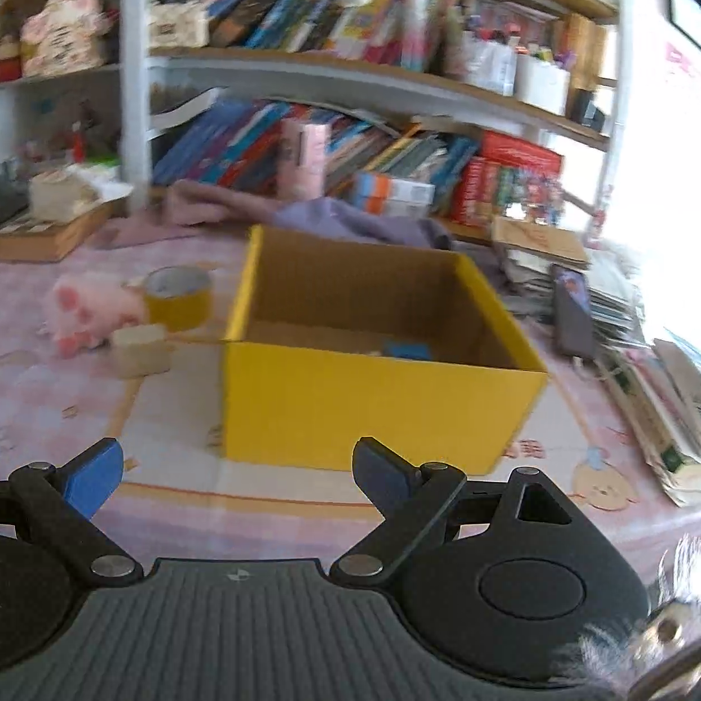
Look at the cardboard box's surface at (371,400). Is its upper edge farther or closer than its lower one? closer
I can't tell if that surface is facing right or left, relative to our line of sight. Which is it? right
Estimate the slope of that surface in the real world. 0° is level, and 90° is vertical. 89 degrees
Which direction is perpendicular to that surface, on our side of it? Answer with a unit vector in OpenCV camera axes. x=0.12, y=0.59, z=-0.80
